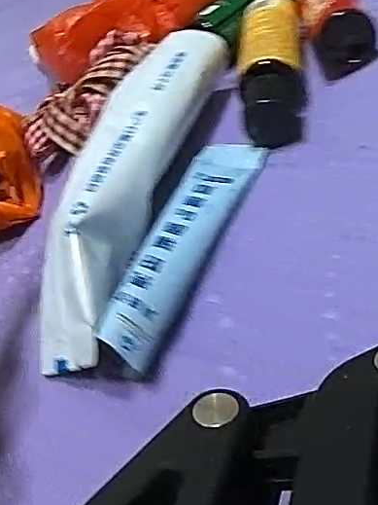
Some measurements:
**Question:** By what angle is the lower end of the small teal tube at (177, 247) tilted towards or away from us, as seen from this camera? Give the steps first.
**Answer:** Ends: lower (119, 362); upper (244, 135)
Axis, upper to lower (right, down, forward): (-0.40, 0.68, -0.61)
Result: 40° towards

